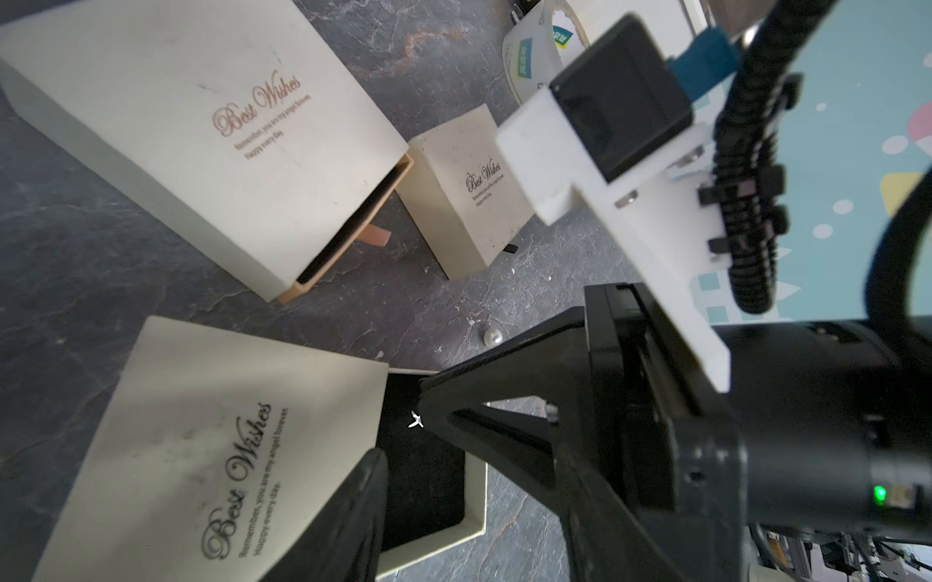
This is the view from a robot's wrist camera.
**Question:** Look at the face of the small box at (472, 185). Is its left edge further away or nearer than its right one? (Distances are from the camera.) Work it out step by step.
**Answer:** Normal (right, down, forward): x=0.67, y=-0.16, z=-0.72
Result: nearer

